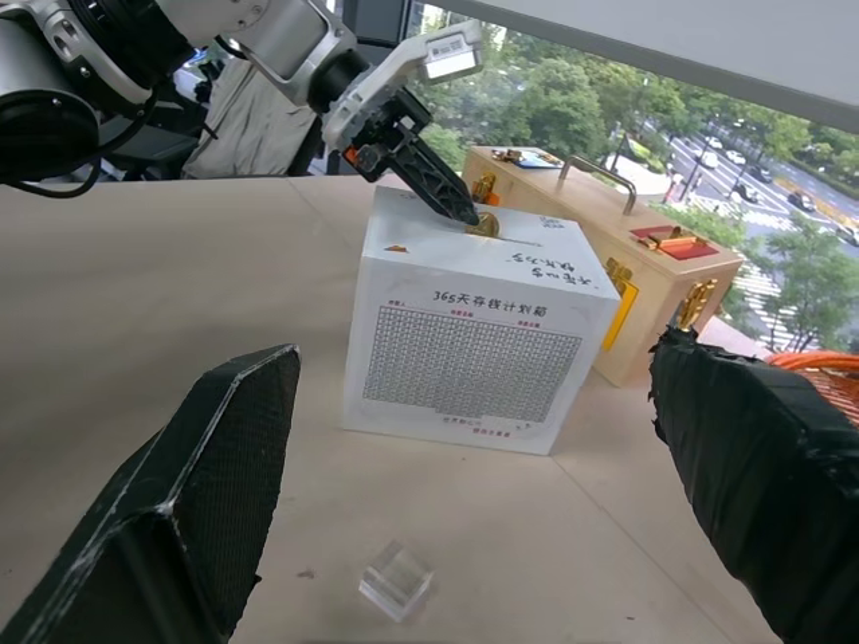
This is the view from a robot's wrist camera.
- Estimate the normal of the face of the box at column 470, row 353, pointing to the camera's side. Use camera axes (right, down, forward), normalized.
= [0.01, 0.52, -0.85]
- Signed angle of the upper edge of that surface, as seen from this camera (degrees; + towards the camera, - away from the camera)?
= 35
